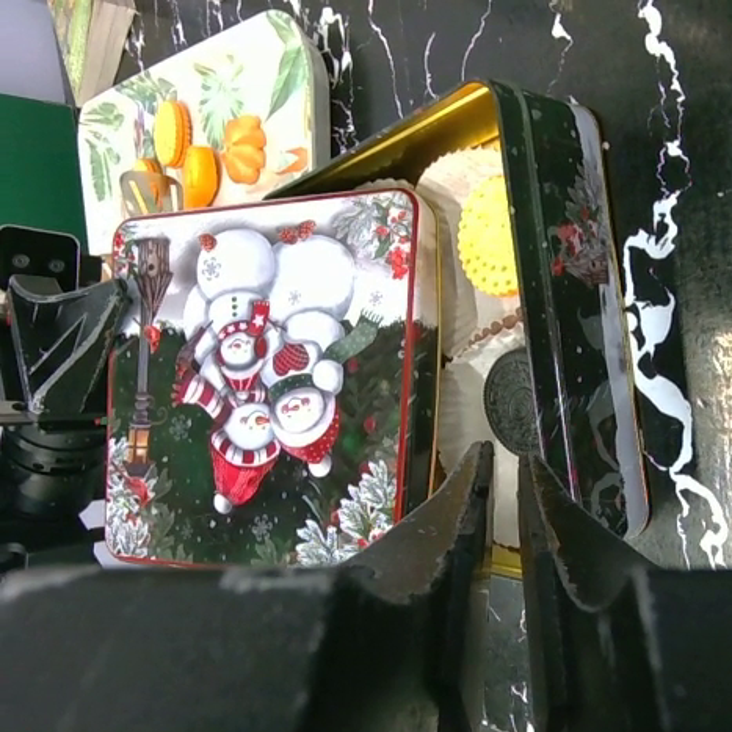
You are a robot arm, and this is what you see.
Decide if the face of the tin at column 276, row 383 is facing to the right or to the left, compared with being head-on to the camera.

to the left

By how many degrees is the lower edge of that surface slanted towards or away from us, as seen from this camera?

4° towards us

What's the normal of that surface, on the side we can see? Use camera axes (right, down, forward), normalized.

(-0.51, -0.08, -0.85)

